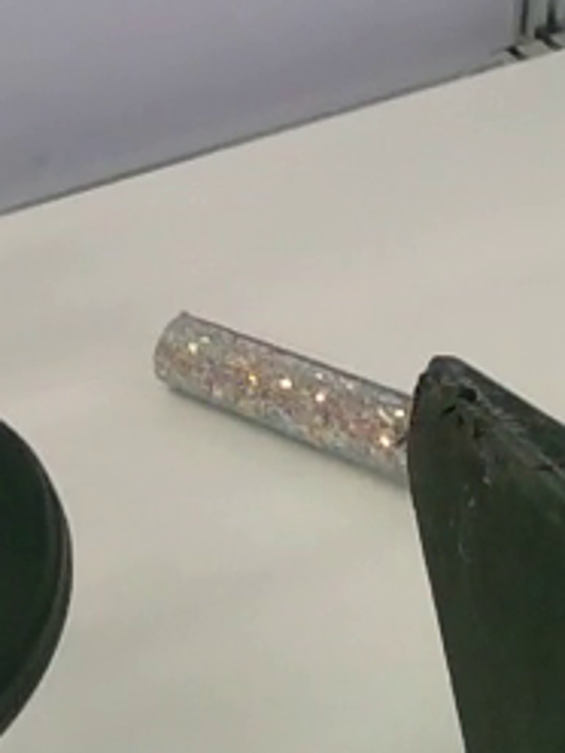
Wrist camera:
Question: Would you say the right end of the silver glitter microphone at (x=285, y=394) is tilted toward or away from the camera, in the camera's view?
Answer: toward

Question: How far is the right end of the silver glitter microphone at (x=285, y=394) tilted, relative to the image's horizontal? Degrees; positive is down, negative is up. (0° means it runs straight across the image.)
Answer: 22

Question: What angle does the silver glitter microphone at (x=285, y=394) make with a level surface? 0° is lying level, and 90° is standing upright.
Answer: 2 degrees

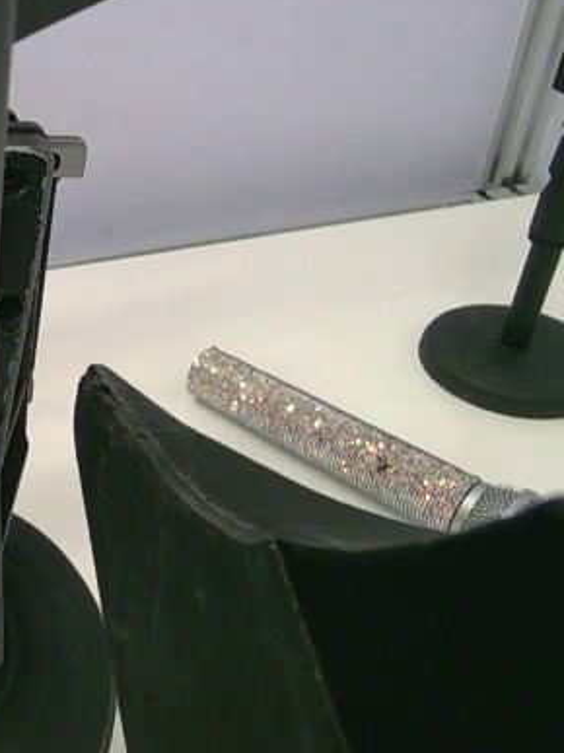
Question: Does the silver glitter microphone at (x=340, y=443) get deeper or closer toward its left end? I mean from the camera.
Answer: deeper

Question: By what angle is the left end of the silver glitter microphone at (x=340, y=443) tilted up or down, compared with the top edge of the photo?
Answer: up by 28 degrees

